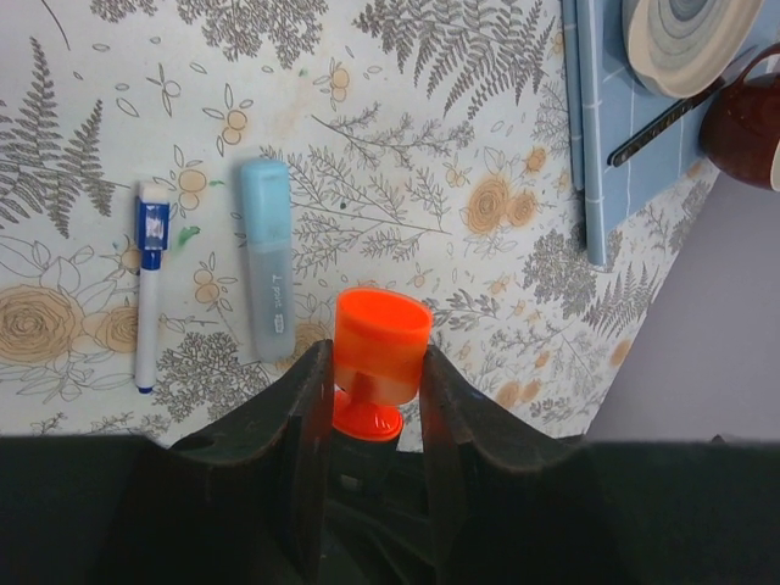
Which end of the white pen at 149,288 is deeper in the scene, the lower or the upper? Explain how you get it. Ends: upper 155,183; lower 144,392
Axis, lower to upper (right, down, forward): x=0.24, y=-0.89, z=-0.37
Result: The lower end.
